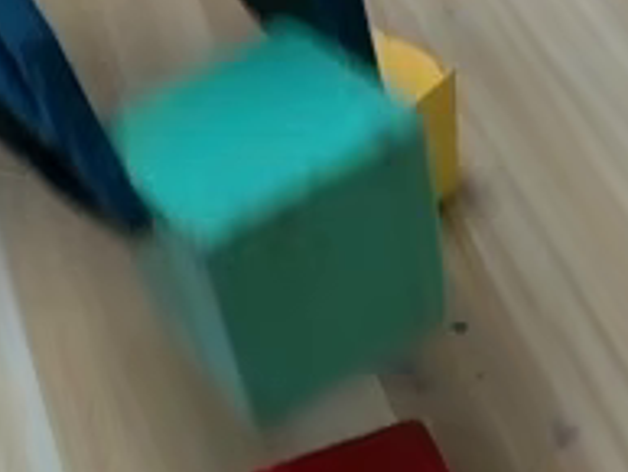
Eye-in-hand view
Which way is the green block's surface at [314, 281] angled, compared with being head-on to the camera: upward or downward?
Down
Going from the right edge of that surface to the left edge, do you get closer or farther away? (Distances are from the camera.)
Closer
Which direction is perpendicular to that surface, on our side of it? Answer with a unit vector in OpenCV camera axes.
x=0.50, y=0.47, z=-0.73
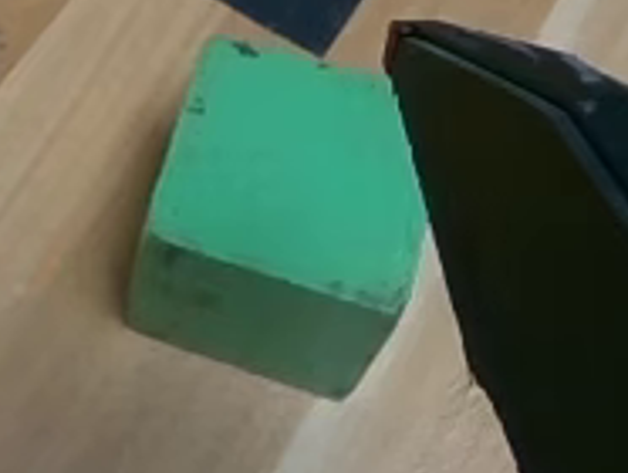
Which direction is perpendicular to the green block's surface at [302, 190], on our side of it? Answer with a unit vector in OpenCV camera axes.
x=0.18, y=-0.42, z=-0.89
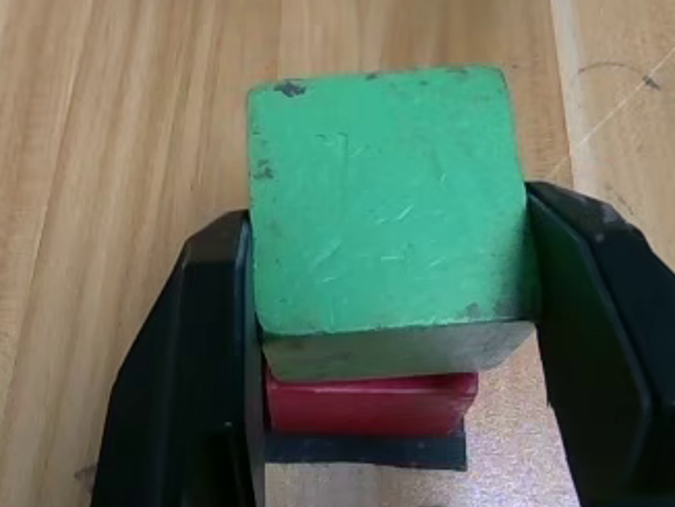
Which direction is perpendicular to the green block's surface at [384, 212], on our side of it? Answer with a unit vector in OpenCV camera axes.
x=0.00, y=-0.29, z=-0.96
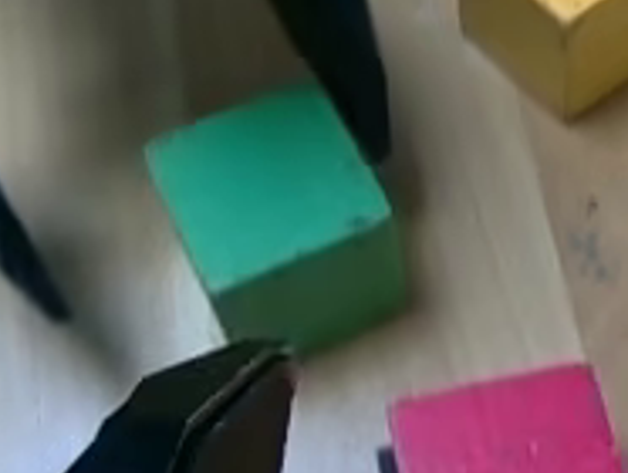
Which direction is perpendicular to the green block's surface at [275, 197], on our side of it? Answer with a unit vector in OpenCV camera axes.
x=-0.12, y=-0.54, z=-0.83
